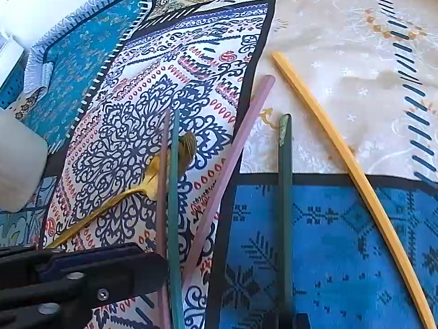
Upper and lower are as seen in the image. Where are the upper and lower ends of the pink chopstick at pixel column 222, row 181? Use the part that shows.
column 271, row 75 and column 182, row 291
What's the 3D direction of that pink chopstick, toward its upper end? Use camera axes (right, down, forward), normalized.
(0.37, -0.87, 0.32)
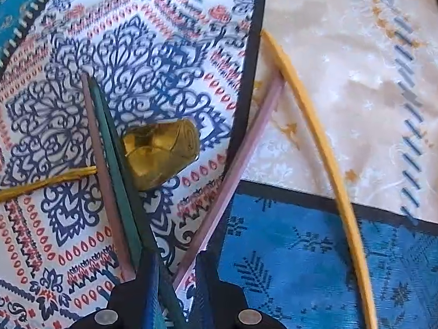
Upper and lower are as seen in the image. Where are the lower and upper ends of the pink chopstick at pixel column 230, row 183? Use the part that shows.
column 172, row 289 and column 282, row 75
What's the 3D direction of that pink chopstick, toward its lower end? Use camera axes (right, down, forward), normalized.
(-0.45, 0.85, -0.26)
